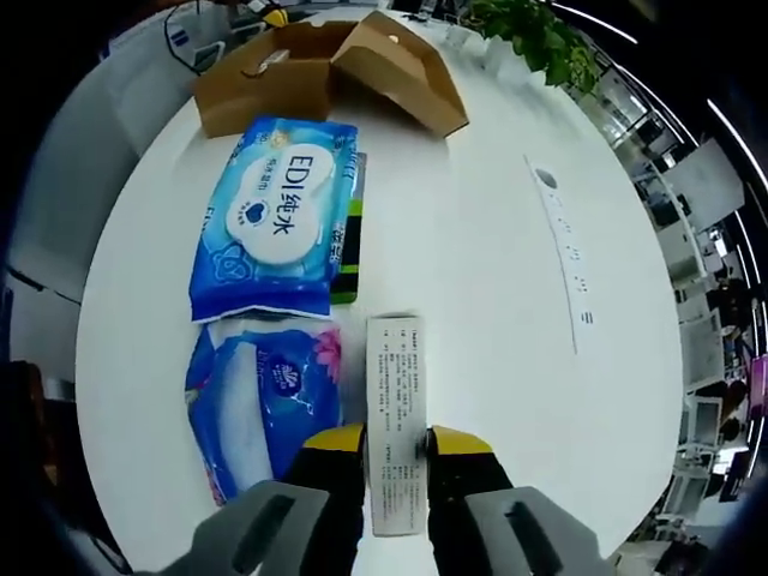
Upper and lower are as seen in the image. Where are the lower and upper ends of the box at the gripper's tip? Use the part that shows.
399,535 and 394,317
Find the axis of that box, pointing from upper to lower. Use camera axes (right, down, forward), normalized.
(0.00, 0.81, -0.59)
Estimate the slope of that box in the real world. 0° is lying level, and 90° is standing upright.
16°.
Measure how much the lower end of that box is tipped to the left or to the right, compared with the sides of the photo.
1° right.
